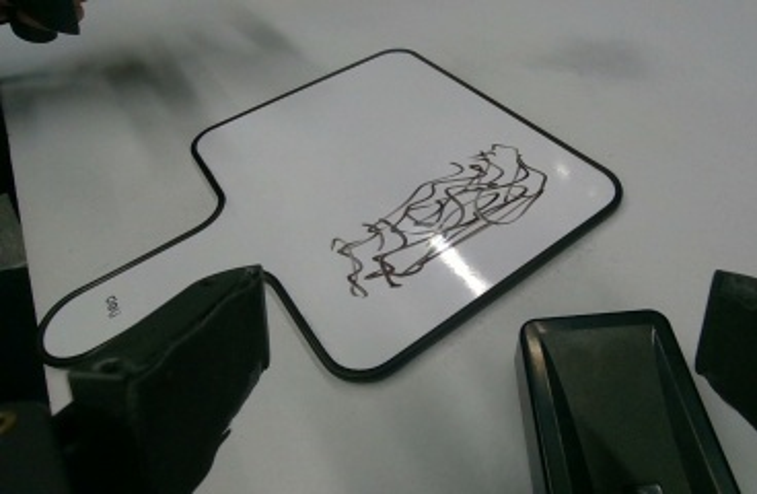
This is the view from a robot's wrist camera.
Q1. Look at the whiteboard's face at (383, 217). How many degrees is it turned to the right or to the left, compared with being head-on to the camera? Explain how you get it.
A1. Normal (right, down, forward): x=-0.19, y=-0.63, z=-0.75
Result: 14° left

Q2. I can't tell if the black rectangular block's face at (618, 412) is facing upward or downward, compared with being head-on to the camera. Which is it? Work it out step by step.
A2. Normal (right, down, forward): x=-0.20, y=-0.62, z=-0.76
Result: up

